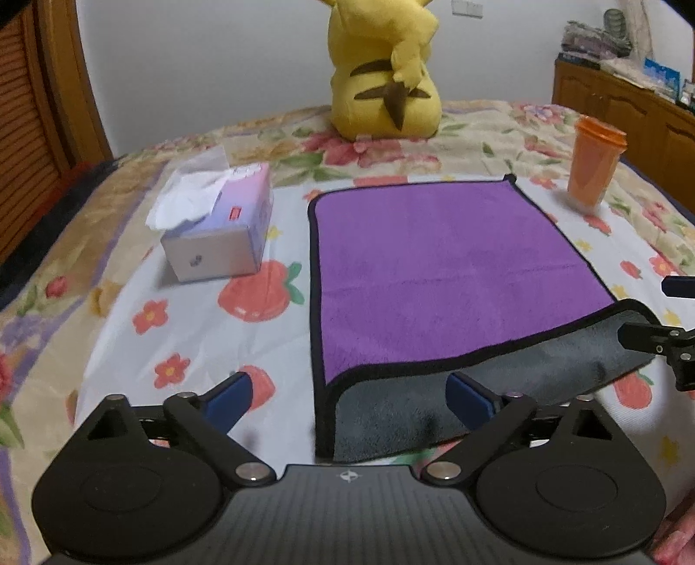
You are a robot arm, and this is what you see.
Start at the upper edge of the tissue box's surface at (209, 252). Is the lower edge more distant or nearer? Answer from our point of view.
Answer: More distant
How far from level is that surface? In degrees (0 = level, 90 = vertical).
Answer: 88 deg
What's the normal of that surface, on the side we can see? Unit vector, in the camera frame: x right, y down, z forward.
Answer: x=0.08, y=0.65, z=-0.76
